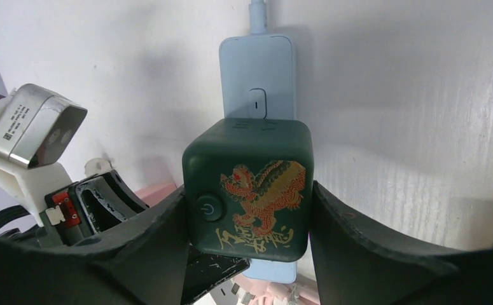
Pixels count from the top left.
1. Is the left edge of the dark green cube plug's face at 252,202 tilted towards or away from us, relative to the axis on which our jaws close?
Away
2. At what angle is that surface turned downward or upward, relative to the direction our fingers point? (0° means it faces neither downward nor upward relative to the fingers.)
33° up
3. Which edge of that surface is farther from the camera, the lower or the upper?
Lower
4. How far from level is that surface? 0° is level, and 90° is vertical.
24°
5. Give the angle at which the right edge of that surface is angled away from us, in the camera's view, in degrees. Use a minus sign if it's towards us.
-11
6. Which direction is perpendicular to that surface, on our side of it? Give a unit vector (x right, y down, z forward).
(-0.20, 0.31, -0.93)
